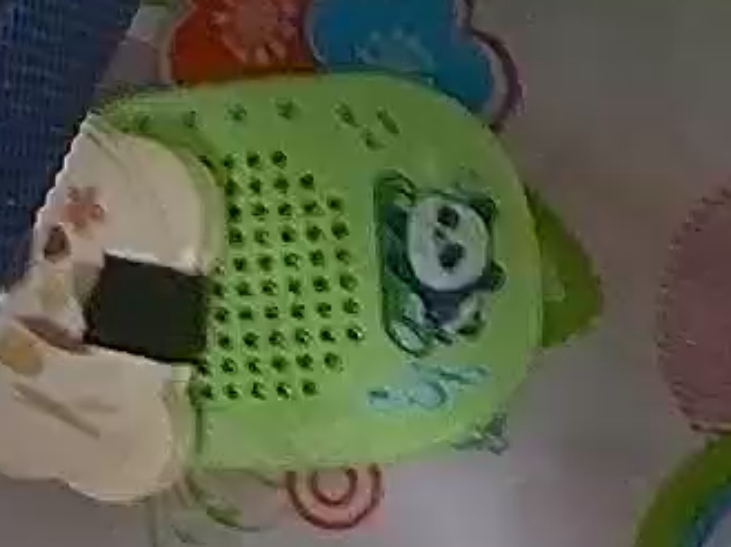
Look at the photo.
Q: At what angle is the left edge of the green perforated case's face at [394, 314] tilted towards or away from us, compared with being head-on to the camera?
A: 12 degrees away from us
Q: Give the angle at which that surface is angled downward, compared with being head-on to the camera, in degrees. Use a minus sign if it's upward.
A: 2
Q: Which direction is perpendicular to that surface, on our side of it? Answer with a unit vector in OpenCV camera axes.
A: x=-0.23, y=-0.01, z=-0.97
